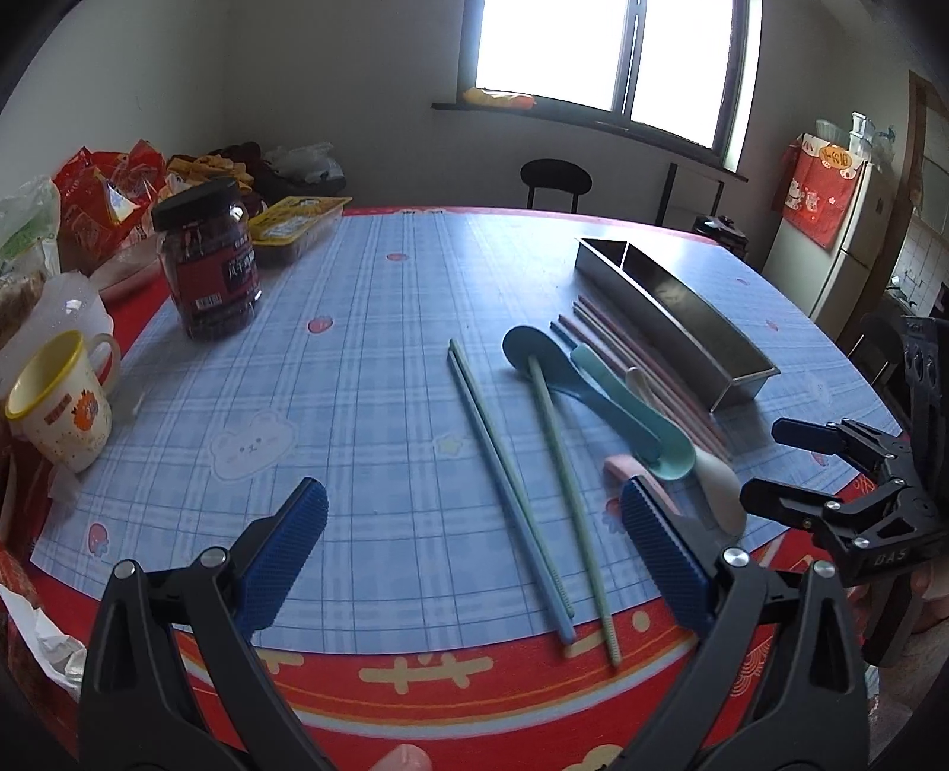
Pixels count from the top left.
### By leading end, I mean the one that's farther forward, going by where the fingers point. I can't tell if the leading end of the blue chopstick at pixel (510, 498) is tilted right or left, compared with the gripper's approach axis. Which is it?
Left

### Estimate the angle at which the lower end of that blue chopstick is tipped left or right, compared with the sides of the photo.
23 degrees right

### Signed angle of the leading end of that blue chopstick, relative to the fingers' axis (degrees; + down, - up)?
-29

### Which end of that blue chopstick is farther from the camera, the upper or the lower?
Upper

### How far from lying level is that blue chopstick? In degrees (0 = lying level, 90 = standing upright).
0 degrees

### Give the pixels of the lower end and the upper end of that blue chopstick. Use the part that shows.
(572, 643) and (448, 349)

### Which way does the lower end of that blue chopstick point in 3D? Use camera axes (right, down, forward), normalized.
[0.30, 0.68, -0.67]

